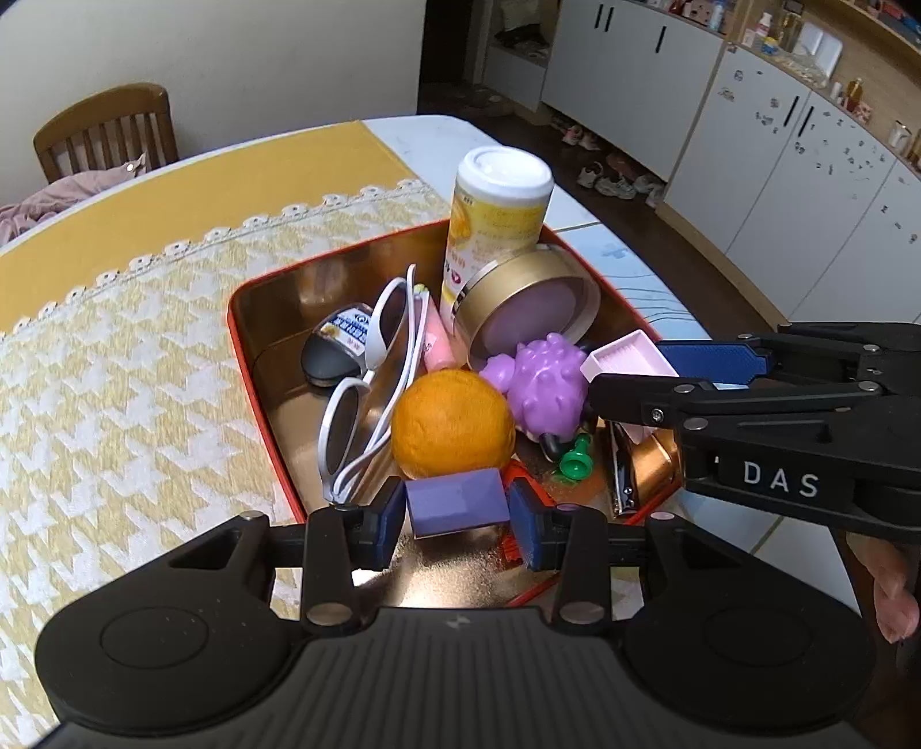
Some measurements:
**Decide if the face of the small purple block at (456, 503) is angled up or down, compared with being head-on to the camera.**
up

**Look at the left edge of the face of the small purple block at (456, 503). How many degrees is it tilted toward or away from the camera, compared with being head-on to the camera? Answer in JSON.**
{"direction": "toward", "degrees": 4}

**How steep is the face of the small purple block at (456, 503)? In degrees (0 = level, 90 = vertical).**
9°

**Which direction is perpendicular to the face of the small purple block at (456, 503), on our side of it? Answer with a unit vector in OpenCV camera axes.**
x=0.07, y=-0.45, z=-0.89

